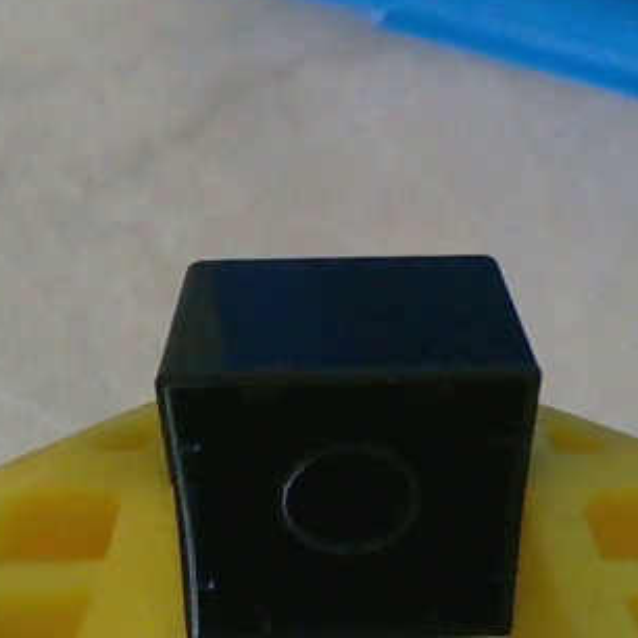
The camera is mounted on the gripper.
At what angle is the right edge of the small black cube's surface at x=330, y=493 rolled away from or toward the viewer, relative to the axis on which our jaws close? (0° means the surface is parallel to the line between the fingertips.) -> away by 1°
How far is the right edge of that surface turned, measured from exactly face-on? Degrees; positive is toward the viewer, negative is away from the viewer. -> -1
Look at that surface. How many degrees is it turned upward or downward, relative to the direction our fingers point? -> up by 11°
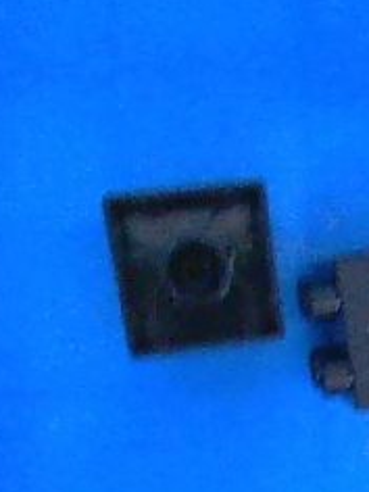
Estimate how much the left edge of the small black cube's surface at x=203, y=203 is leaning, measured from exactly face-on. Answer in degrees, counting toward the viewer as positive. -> 0
